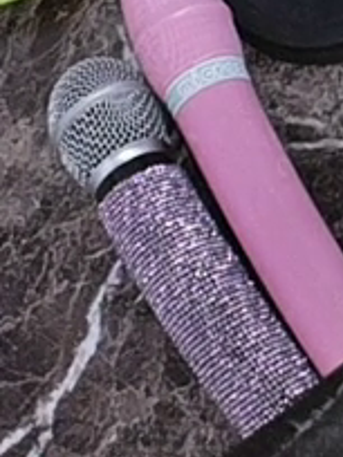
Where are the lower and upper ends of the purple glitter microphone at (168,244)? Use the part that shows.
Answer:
(280,413) and (77,63)
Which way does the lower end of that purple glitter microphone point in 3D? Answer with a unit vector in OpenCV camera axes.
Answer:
[0.49, 0.82, -0.29]
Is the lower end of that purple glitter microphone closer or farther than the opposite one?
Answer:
closer
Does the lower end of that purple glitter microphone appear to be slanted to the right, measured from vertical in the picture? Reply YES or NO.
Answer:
YES
